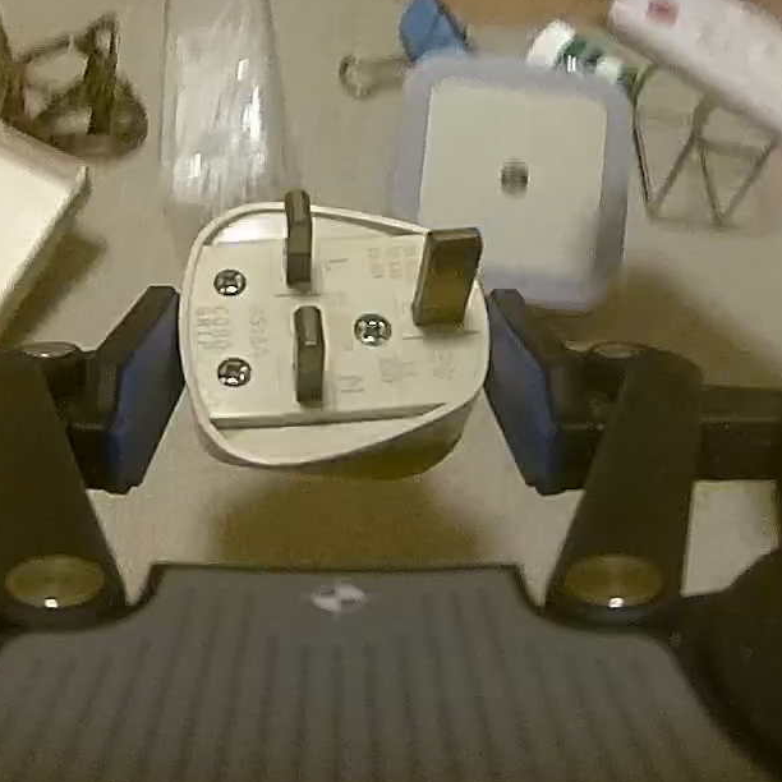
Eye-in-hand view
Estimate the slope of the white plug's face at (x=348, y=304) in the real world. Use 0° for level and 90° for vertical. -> 16 deg
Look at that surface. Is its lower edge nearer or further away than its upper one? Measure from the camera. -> nearer
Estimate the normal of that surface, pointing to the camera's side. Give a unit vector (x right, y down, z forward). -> (0.03, -0.26, -0.96)
